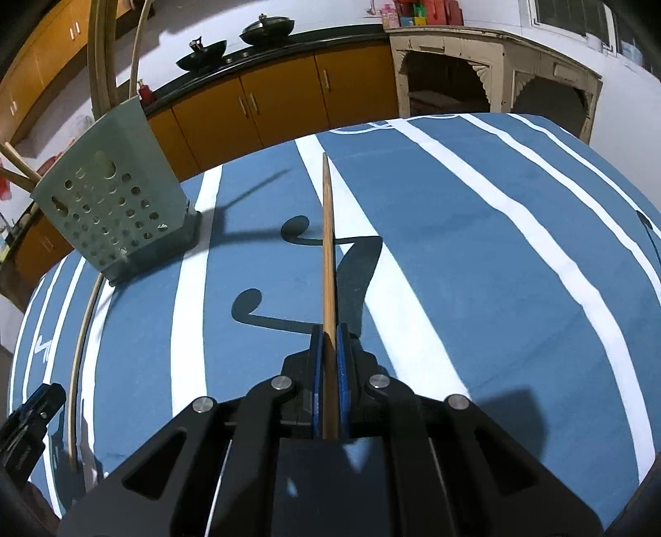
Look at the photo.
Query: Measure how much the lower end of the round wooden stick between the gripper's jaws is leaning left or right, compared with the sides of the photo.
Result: Right by 1 deg
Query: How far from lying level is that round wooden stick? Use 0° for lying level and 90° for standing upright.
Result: 0 deg
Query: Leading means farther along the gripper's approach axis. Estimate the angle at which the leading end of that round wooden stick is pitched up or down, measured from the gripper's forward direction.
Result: Up by 36 deg
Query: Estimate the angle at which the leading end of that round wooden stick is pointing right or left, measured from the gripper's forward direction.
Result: Left by 1 deg
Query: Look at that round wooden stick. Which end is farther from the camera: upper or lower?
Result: Upper
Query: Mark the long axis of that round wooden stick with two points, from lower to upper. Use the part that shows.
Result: (332,439) and (327,152)
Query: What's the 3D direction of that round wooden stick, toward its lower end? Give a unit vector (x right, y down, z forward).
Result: (0.02, 0.77, -0.64)
